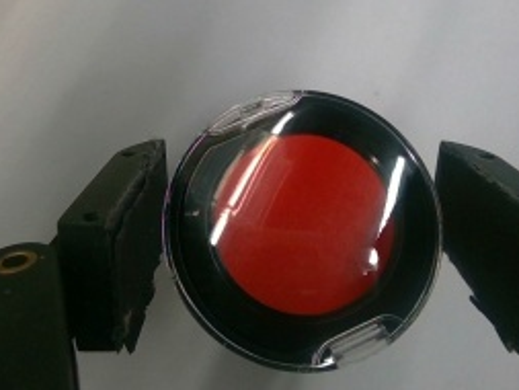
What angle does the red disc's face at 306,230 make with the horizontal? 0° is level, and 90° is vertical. 1 deg.
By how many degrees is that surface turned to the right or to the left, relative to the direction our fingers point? 1 deg right.
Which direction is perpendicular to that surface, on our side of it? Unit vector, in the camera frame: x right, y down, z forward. [0.01, -0.18, -0.98]
